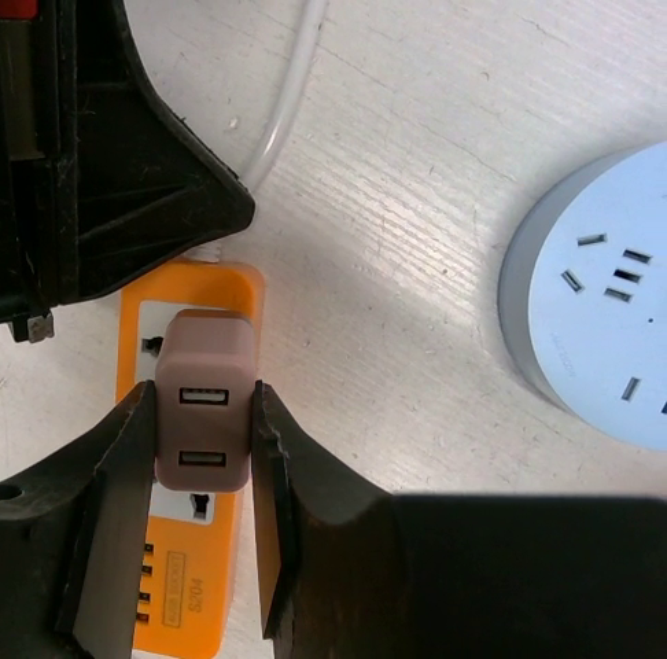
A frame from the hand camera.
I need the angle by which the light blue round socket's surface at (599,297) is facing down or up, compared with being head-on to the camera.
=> down by 7°
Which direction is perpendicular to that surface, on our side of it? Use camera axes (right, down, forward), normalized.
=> [0.01, 0.15, -0.99]
